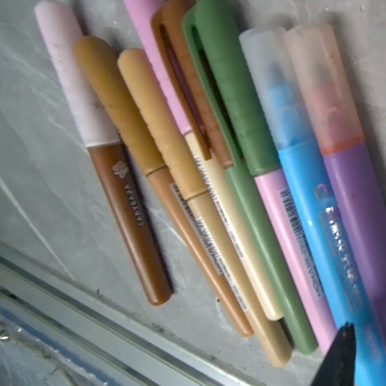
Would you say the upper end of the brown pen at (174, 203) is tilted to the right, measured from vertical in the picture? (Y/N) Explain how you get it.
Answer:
Ends: upper (82, 36); lower (248, 337)
Result: N
